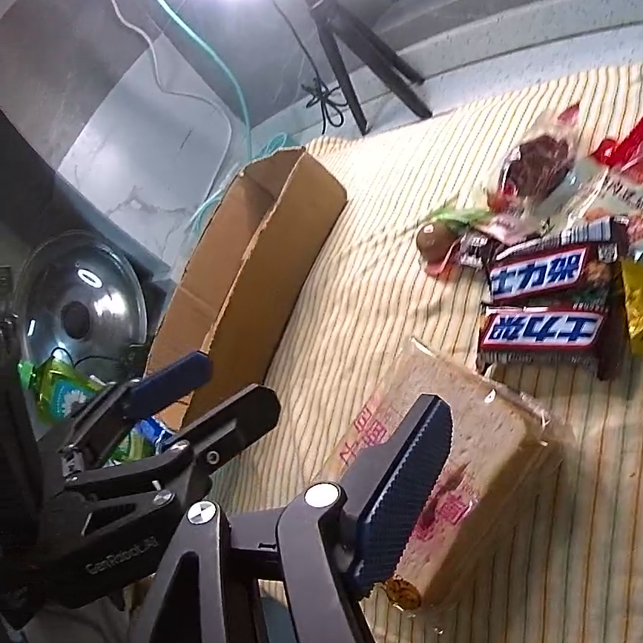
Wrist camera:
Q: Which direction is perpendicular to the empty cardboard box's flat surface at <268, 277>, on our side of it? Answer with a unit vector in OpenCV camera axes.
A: x=0.64, y=0.19, z=-0.74
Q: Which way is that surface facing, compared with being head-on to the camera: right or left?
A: right
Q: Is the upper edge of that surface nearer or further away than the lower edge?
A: nearer
